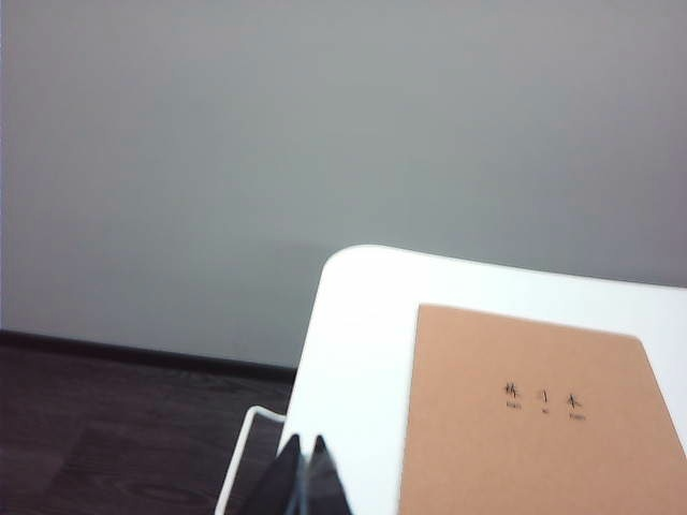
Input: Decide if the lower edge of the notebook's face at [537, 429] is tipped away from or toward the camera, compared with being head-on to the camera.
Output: toward the camera
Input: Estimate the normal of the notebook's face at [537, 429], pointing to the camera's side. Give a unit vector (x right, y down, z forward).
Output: (0.04, -0.80, -0.60)
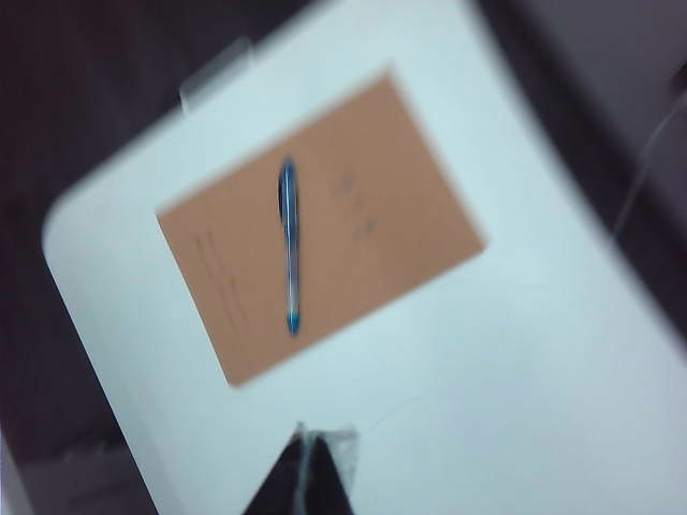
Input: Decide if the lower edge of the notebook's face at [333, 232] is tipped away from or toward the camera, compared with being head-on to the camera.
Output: toward the camera
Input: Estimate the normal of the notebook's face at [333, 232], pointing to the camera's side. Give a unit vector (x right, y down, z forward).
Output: (-0.20, -0.11, -0.97)
